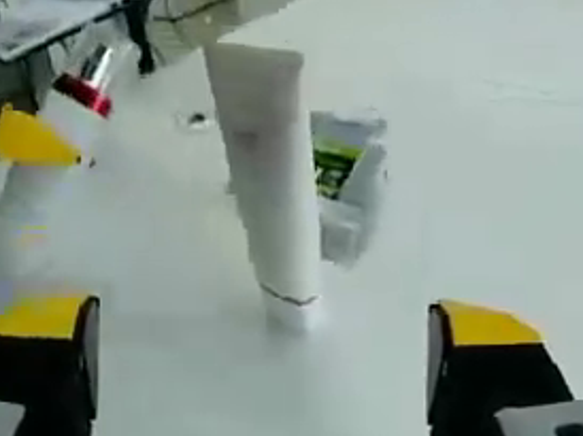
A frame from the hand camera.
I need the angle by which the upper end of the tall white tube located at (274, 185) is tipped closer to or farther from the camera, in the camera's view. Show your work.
Ends: upper (249, 39); lower (298, 331)
Axis, lower to upper (right, down, forward): [-0.12, -0.78, -0.61]
Result: Closer by 38°.

